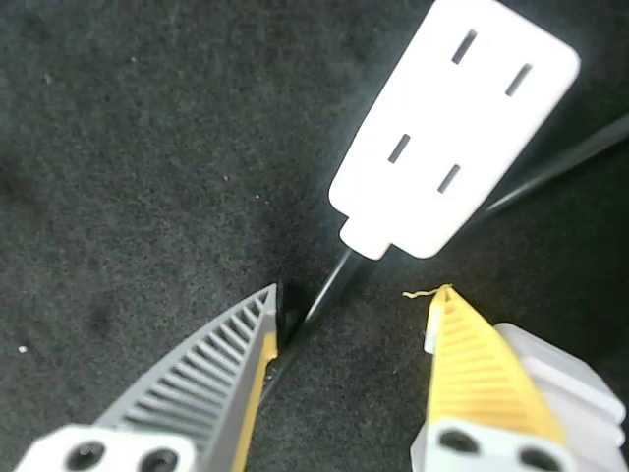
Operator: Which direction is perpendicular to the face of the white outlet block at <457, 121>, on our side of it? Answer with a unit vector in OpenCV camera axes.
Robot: x=-0.15, y=0.25, z=-0.95
